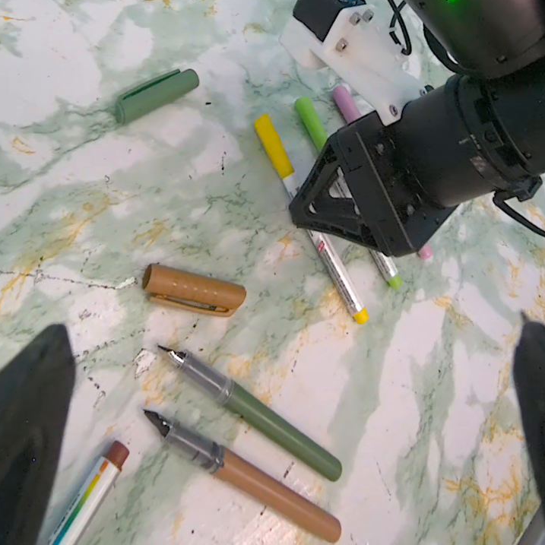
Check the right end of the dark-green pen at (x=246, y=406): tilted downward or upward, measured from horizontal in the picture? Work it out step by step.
Ends: right (x=340, y=475); left (x=161, y=343)
Result: Down

